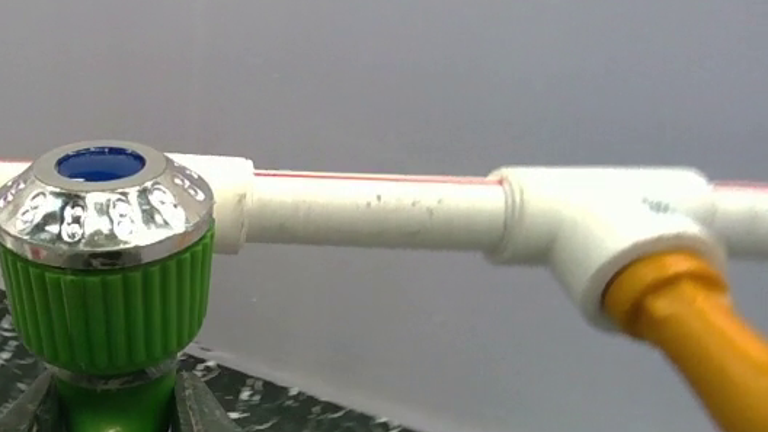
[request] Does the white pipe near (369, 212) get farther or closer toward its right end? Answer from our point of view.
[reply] farther
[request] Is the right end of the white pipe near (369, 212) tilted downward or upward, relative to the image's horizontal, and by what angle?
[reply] downward by 3 deg
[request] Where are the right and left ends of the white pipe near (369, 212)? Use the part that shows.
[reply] (505, 218) and (248, 206)
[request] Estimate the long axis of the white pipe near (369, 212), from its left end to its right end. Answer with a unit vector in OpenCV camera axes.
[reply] x=0.95, y=0.07, z=0.30
